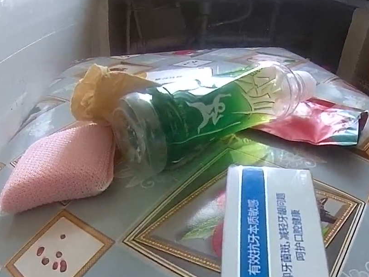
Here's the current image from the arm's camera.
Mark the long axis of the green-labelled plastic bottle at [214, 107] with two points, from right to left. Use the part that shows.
[314, 80] and [119, 149]
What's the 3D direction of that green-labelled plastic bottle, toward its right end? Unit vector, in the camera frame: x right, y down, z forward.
x=0.81, y=-0.36, z=0.47
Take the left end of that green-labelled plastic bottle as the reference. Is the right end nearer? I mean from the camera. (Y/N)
N
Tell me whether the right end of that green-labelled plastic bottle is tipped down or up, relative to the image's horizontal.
up
